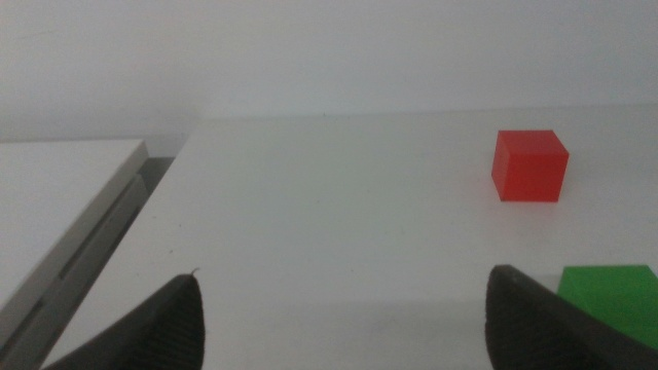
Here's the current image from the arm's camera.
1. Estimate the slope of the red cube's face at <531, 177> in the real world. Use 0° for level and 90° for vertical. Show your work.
Normal (right, down, forward): [-0.14, 0.55, -0.83]
Up: [-0.06, -0.85, -0.53]
Result: 89 degrees
